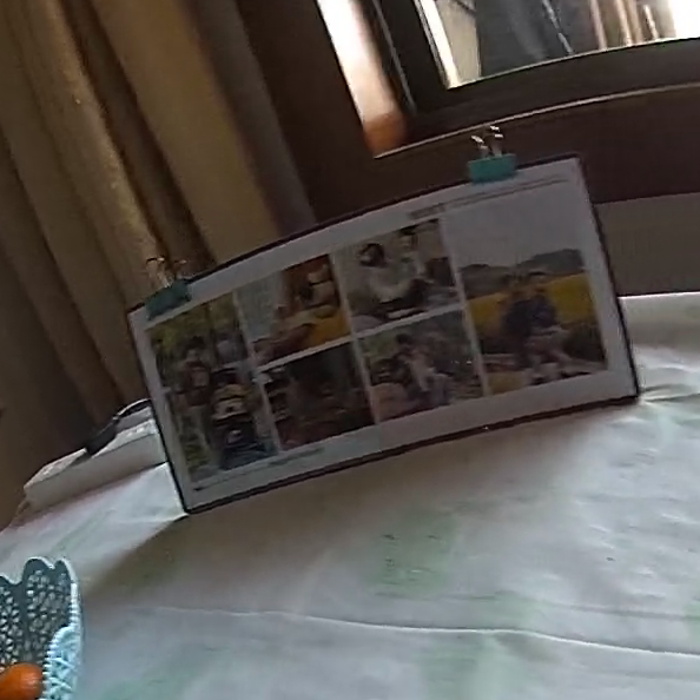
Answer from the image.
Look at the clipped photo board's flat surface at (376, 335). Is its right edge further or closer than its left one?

Closer

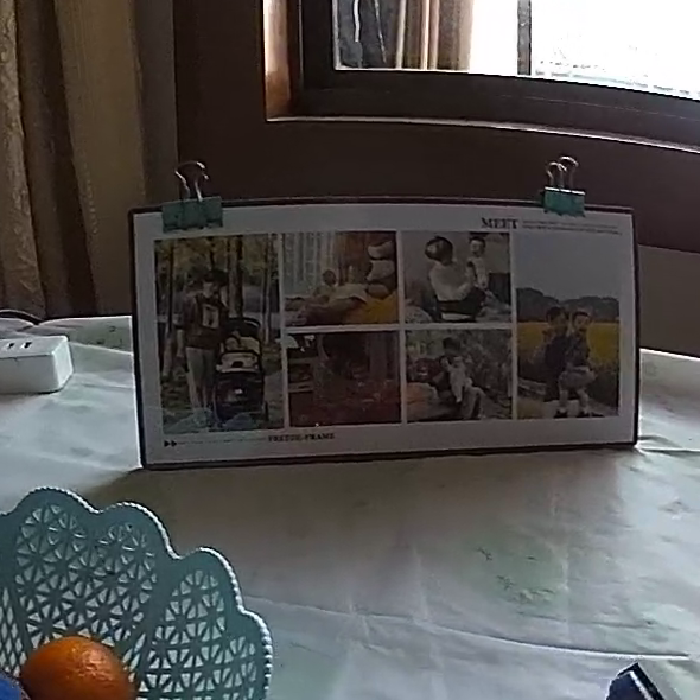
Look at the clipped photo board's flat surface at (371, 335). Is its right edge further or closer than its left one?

Further

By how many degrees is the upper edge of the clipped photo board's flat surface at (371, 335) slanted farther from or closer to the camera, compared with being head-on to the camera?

1 degree closer to the camera

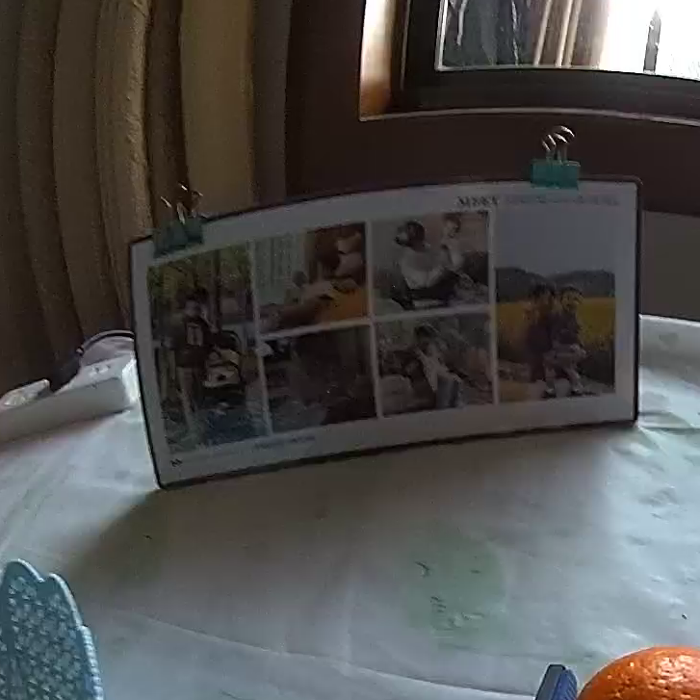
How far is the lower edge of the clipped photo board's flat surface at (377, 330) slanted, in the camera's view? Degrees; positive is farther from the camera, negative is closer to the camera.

4

